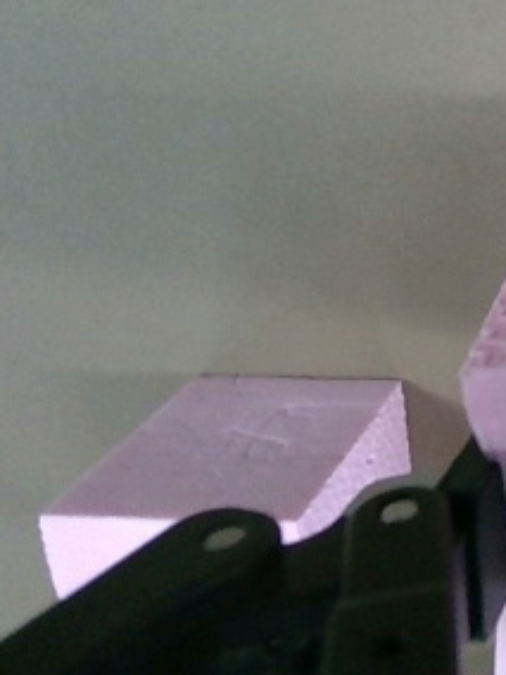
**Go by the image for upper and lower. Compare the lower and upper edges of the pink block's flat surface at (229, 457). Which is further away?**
upper

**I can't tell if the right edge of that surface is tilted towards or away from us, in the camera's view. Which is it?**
towards

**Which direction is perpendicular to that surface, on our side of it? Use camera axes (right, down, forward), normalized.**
[-0.18, -0.88, -0.44]

